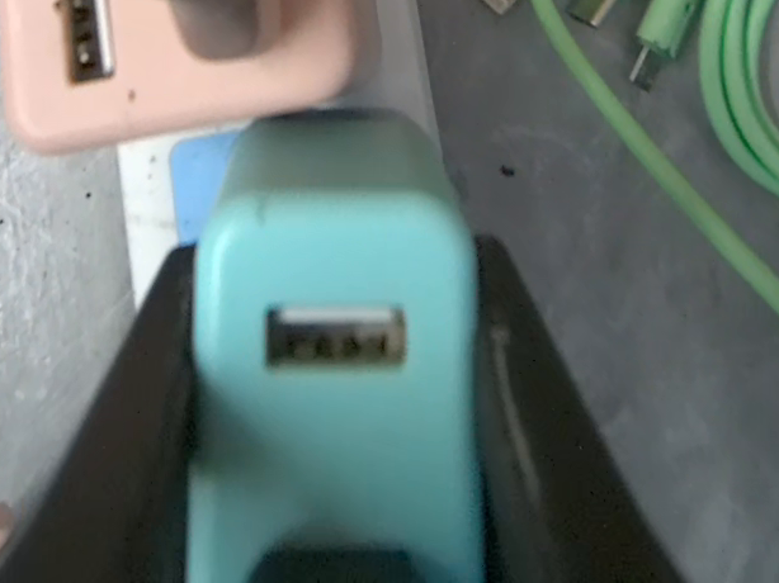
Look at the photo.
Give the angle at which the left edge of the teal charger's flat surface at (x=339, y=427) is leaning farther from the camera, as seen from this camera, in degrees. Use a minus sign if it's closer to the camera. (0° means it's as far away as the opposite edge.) -1
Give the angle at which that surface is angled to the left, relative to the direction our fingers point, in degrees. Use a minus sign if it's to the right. 0
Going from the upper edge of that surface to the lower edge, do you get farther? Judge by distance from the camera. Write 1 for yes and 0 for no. 1
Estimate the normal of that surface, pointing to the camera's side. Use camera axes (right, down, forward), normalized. [0.06, 0.36, -0.93]
